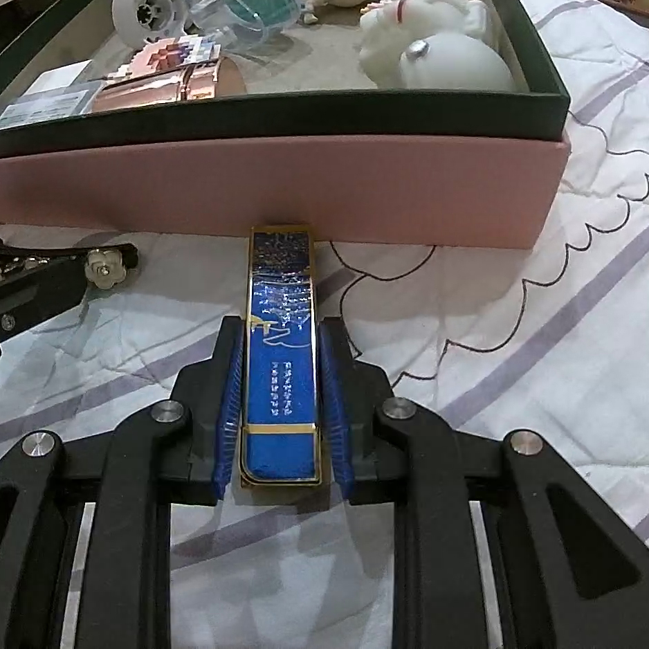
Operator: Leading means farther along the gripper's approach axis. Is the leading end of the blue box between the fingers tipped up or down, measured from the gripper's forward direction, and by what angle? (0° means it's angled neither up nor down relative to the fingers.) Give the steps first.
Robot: Ends: upper column 283, row 226; lower column 278, row 486
Axis, lower to upper (right, down, forward): (-0.05, -0.85, 0.53)
Fingers: (-0.10, -0.47, 0.87)
Result: Up by 29°
